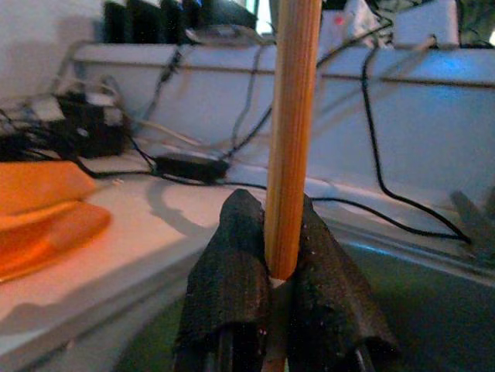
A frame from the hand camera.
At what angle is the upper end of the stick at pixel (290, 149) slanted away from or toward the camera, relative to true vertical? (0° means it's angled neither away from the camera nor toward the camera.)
Away by 14°
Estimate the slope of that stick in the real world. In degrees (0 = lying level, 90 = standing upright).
76°
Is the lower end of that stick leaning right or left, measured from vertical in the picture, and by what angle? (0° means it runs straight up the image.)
Left by 4°
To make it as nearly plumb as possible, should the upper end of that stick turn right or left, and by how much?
Turn it right by 4°
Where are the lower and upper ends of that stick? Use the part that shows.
(281, 284) and (299, 0)
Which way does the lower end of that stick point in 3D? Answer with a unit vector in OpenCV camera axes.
(-0.06, 1.00, 0.06)
